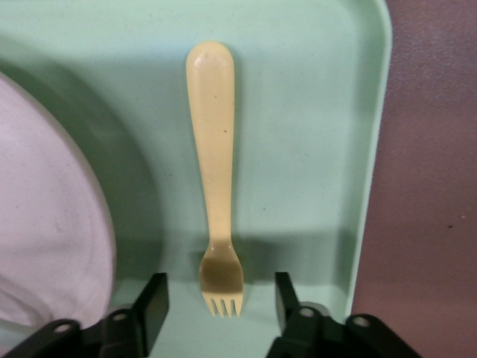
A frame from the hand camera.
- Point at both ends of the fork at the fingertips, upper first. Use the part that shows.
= column 209, row 41 and column 223, row 317
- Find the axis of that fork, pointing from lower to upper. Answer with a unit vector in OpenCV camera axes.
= [-0.02, -0.93, -0.36]
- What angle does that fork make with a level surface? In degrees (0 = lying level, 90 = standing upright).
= 2°
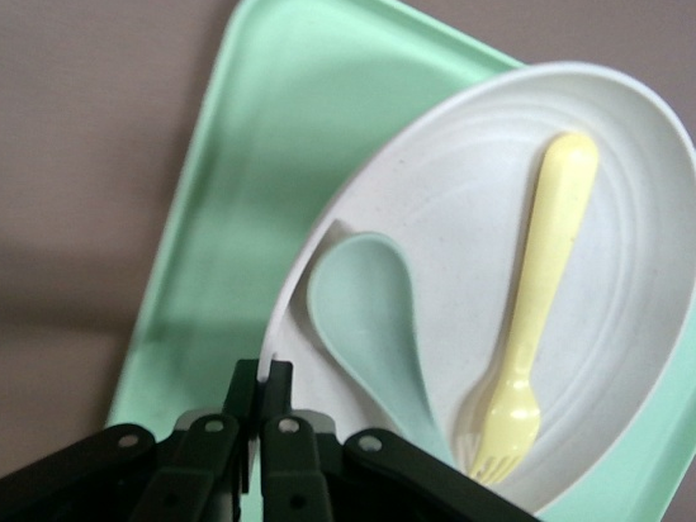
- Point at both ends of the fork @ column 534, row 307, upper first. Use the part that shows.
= column 572, row 132 and column 494, row 488
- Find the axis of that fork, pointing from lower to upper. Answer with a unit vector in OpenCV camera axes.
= [0.11, -0.94, -0.31]
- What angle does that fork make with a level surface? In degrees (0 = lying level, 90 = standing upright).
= 1°
